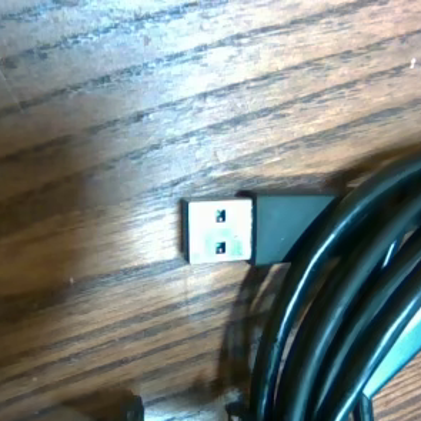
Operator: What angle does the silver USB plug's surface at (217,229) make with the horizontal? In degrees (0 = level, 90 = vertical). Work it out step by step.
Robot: Normal (right, down, forward): (0.31, 0.14, -0.94)
Up: (0.37, 0.17, -0.91)
Result: 4 degrees
